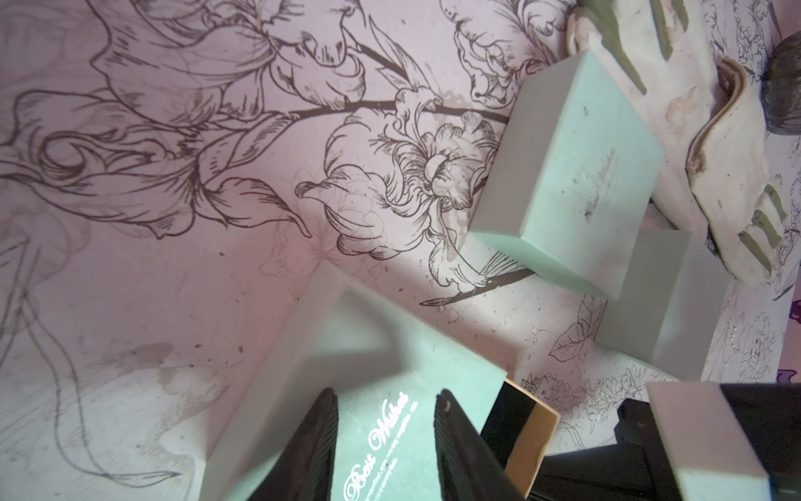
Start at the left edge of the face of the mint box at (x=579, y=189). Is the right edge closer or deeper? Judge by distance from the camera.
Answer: Deeper.
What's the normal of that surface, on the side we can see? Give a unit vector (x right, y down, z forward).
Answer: x=0.44, y=0.12, z=-0.89
